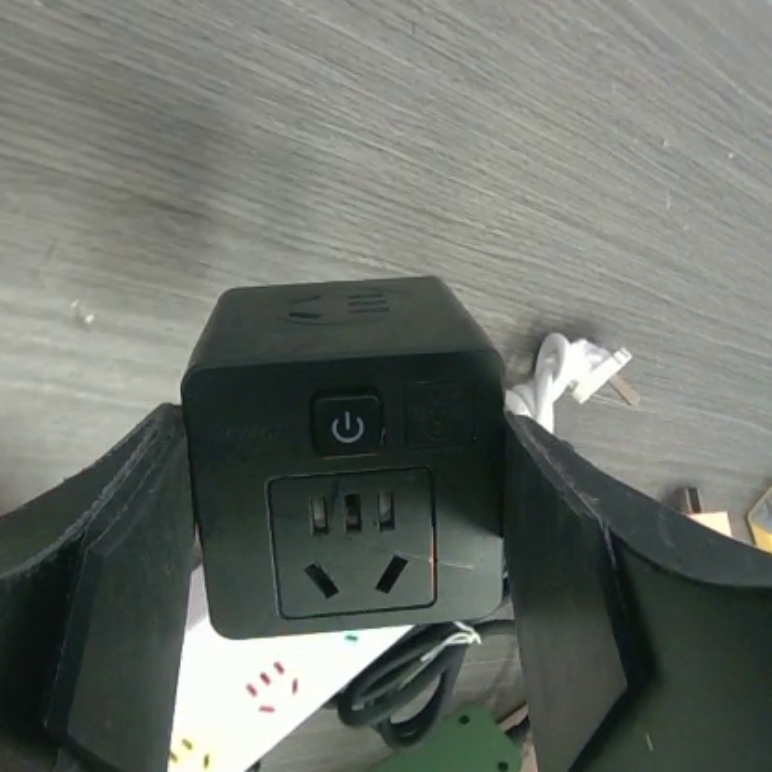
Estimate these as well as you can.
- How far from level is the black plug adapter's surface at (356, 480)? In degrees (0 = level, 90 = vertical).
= 29°.
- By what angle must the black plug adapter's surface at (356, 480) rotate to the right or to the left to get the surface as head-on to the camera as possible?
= Turn it to the left by 3°.
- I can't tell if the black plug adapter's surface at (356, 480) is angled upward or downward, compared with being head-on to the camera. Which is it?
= Downward.
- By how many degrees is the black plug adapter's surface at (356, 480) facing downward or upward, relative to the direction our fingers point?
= Upward by 40°.
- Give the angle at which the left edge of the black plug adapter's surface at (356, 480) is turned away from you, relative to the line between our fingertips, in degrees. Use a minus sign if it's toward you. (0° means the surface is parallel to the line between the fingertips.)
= -3
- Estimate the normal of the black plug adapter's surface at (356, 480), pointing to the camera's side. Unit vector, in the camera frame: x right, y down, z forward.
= x=0.09, y=0.26, z=-0.96
